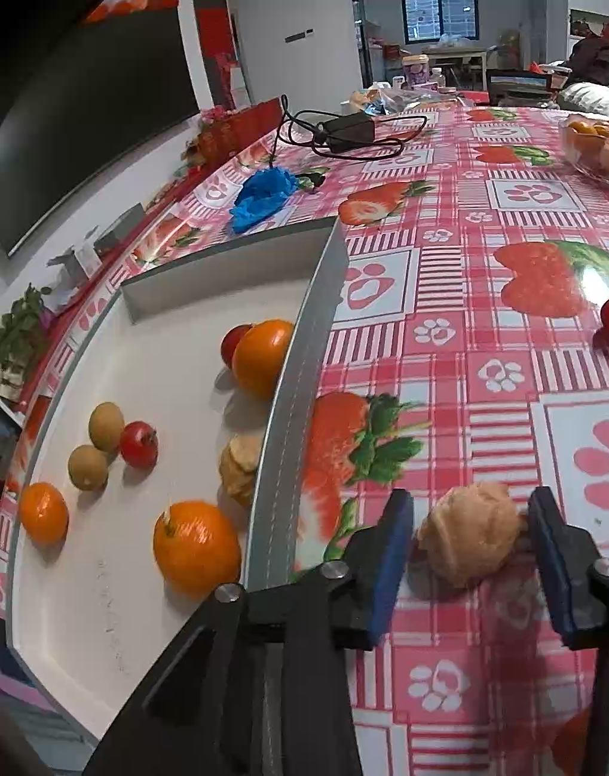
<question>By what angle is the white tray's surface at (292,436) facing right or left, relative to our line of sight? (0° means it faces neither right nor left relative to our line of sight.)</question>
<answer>right by 66°</answer>
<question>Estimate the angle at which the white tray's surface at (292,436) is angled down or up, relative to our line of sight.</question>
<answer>up by 4°</answer>
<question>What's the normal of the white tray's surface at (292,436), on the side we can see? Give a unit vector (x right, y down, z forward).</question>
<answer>x=0.93, y=-0.05, z=-0.36</answer>
